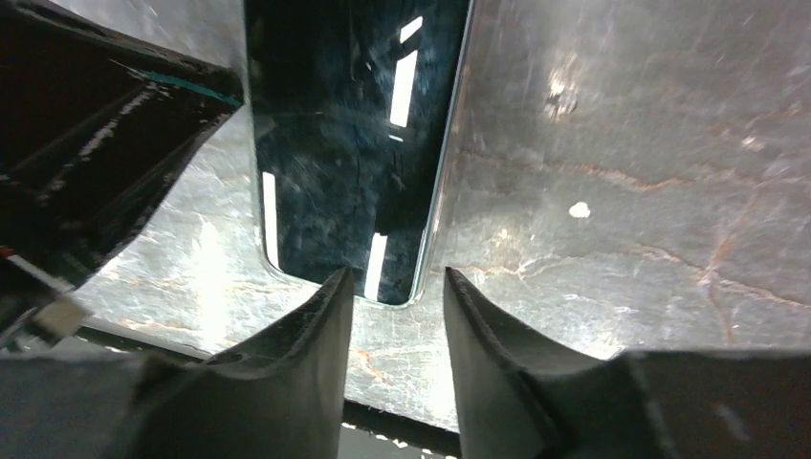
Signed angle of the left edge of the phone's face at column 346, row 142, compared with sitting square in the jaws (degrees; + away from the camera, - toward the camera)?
15
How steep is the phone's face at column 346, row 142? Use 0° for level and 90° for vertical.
4 degrees
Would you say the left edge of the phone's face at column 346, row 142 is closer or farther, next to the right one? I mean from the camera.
farther
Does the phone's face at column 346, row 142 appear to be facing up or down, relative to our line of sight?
down
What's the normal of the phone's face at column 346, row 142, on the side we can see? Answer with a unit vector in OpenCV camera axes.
[-0.25, 0.47, -0.84]
